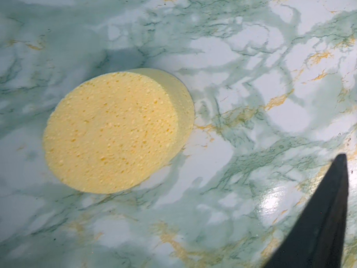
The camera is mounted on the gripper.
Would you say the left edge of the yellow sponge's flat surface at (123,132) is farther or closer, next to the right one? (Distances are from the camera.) Farther.
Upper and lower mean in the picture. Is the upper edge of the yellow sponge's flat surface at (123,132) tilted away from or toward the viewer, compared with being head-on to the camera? Toward.
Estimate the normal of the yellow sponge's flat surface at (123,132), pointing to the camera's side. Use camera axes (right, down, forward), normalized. [-0.37, 0.24, -0.90]
